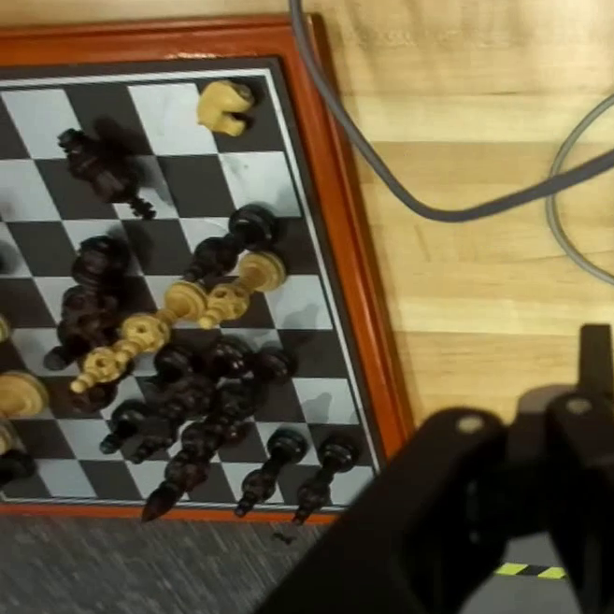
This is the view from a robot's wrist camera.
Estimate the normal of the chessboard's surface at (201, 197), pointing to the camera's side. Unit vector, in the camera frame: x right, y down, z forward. (-0.41, 0.48, -0.77)
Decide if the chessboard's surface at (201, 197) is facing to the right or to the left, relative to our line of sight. to the left
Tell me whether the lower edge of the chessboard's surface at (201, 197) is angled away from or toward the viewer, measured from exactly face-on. away from the viewer
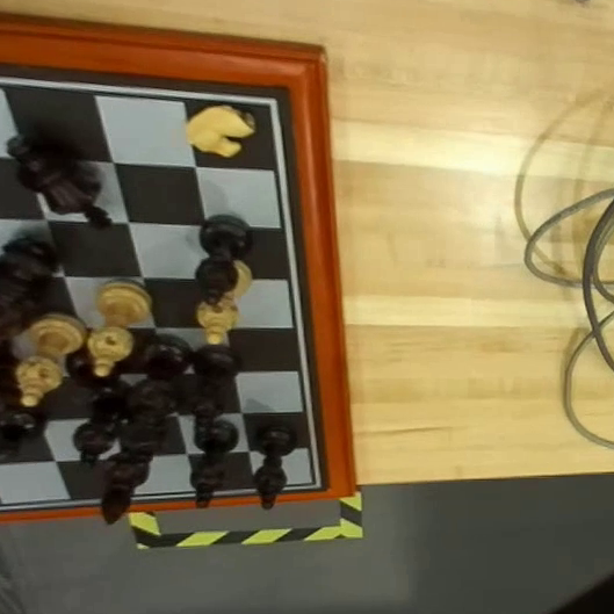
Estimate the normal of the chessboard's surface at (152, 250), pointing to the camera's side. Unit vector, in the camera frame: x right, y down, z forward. (-0.05, 0.58, -0.81)
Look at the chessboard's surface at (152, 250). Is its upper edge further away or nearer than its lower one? nearer
